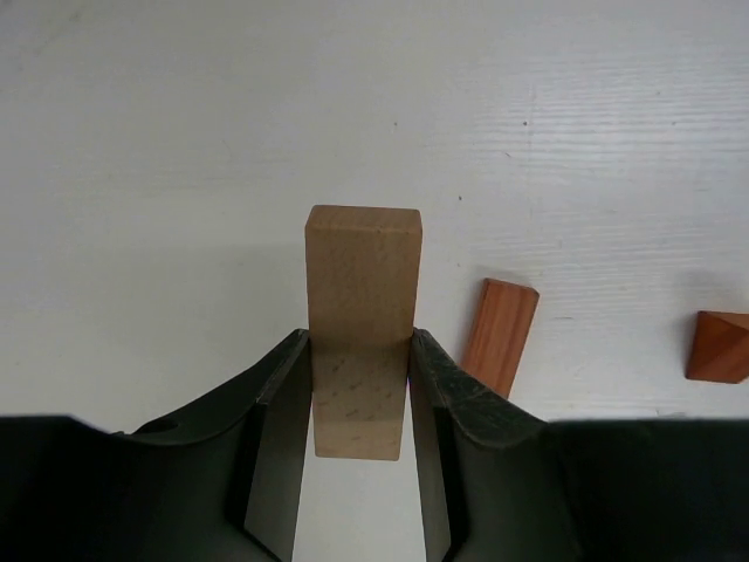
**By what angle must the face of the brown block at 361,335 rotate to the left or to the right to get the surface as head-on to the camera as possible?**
turn it 4 deg right

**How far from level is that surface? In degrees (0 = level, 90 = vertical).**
16 deg

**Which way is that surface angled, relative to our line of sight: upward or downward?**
down

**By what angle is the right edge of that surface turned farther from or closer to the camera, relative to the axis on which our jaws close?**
2 deg closer

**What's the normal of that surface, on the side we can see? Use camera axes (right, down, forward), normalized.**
(-0.03, 0.43, -0.90)

